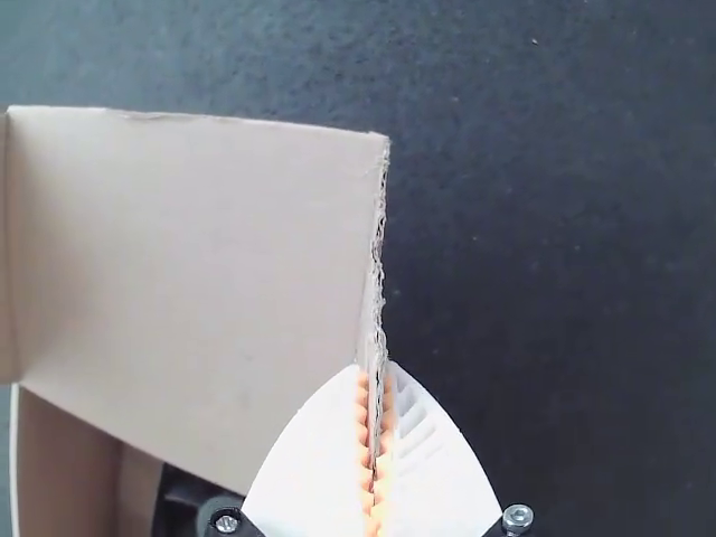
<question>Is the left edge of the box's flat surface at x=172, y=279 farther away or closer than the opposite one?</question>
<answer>farther away</answer>
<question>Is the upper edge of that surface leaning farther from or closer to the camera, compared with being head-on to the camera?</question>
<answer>closer</answer>
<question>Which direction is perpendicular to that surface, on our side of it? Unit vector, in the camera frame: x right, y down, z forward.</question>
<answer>(-0.34, 0.23, -0.91)</answer>
